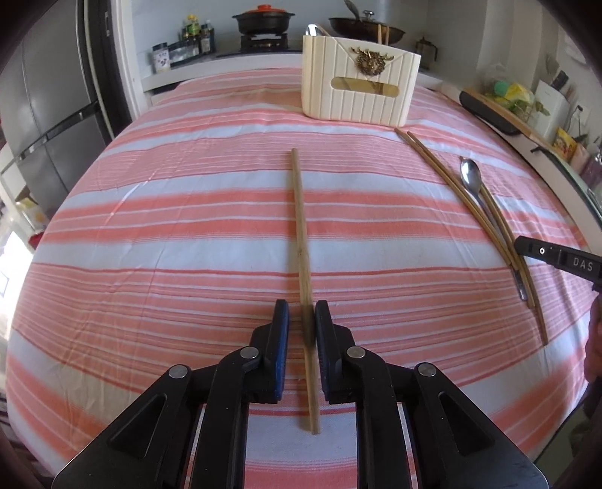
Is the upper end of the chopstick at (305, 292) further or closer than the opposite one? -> Further.
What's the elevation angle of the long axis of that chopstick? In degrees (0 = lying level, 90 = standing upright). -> 1 deg.
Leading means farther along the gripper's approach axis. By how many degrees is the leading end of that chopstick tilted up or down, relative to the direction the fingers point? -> Up by 37 deg.
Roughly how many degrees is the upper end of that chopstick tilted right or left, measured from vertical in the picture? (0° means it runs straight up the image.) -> Left by 4 deg.
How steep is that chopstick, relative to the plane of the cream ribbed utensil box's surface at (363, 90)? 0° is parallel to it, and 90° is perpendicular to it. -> 88 deg.
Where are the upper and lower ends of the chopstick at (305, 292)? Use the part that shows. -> (294, 148) and (315, 434)
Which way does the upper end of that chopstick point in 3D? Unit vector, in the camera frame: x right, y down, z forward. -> [-0.06, -0.78, 0.62]
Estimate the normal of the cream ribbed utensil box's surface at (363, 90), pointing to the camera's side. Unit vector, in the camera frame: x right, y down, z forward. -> [0.02, 0.79, -0.62]
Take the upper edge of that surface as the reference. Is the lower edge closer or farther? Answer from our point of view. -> Farther.
